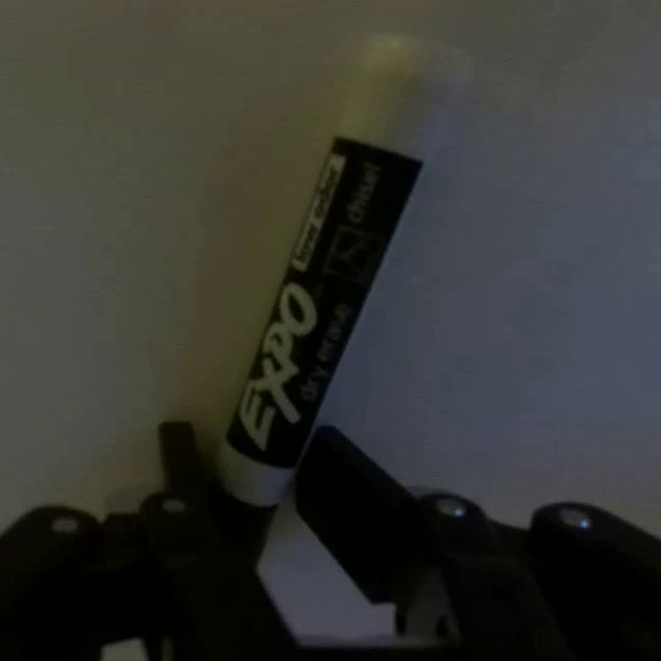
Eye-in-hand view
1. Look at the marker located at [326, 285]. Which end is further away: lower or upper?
Lower
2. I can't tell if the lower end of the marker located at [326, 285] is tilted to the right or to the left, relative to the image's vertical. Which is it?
Left
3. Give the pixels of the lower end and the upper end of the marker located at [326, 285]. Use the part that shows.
[240, 500] and [423, 40]
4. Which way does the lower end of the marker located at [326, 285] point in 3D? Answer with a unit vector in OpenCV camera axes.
x=-0.35, y=0.92, z=0.18
